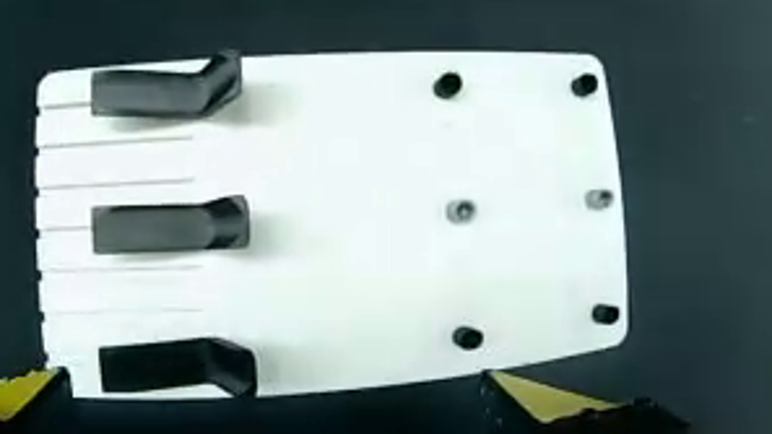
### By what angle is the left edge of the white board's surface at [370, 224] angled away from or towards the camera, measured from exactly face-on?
11 degrees towards

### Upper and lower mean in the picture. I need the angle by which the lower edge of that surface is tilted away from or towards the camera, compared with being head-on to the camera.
2 degrees towards

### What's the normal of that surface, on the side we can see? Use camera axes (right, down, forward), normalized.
(0.21, -0.04, -0.98)

